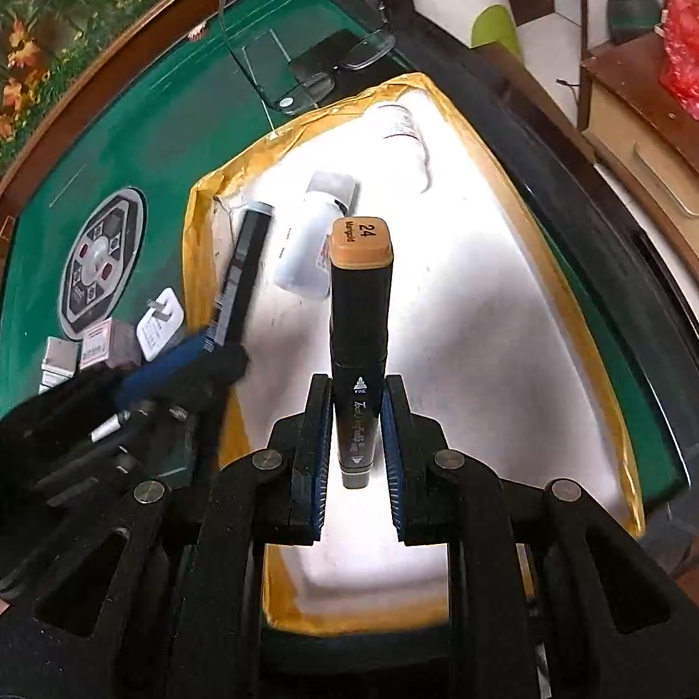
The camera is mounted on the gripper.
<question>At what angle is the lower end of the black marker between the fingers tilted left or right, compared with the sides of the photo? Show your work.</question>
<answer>Ends: lower column 355, row 488; upper column 362, row 217
Result: Left by 2°</answer>
